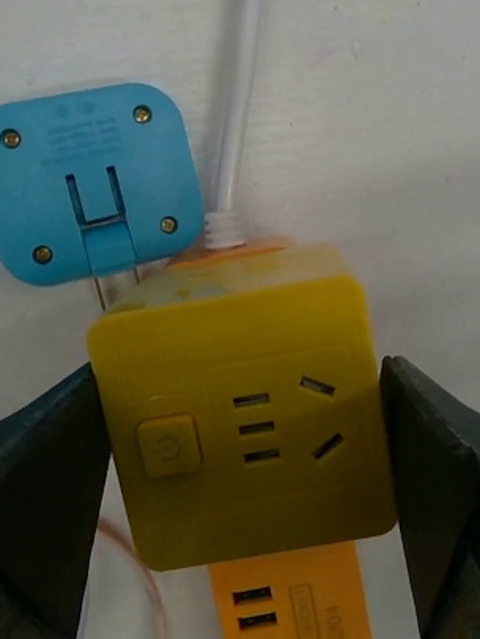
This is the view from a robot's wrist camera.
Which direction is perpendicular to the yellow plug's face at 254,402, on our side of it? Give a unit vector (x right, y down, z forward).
(-0.02, 0.20, -0.98)
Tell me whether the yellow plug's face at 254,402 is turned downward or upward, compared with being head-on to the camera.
down
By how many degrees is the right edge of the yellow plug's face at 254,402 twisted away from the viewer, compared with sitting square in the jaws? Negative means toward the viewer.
2
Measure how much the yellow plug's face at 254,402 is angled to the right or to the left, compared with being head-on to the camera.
0°
